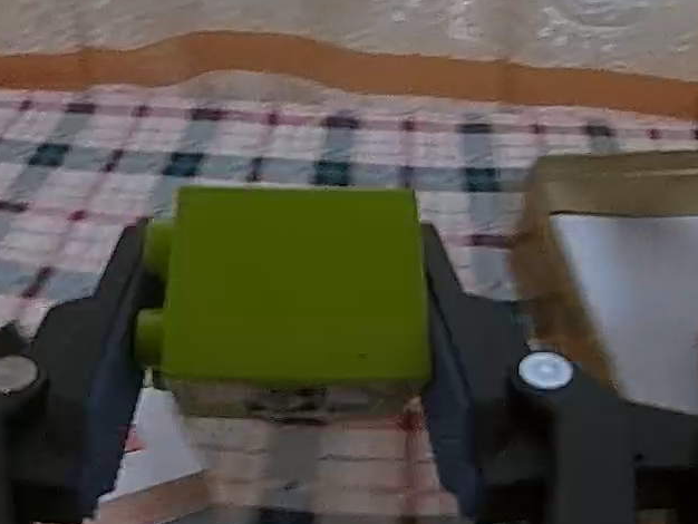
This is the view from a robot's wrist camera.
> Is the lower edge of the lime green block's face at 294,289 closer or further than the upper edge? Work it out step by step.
Normal (right, down, forward): (0.07, -0.38, -0.92)
Result: Closer
